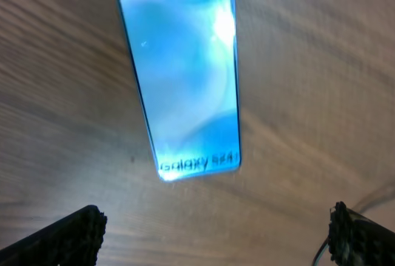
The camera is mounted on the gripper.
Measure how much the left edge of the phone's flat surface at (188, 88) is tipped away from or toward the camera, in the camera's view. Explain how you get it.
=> Normal (right, down, forward): (0.06, 0.41, -0.91)
Result: Toward by 1°
